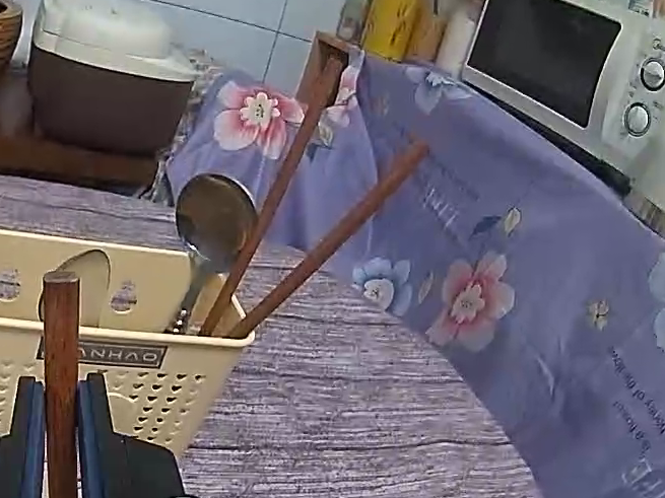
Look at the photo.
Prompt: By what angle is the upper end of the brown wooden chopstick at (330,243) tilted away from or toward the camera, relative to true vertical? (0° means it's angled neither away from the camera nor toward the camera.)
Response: 14 deg away

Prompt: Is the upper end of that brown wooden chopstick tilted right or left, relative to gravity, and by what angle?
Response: 22 deg right

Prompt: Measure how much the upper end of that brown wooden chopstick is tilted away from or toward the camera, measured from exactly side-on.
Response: 7 deg toward

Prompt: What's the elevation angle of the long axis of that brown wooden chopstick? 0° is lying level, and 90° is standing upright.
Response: 64 deg

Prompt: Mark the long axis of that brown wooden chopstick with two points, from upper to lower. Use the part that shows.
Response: (425,143) and (231,339)

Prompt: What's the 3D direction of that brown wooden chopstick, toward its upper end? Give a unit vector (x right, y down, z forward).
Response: x=0.71, y=-0.69, z=-0.13

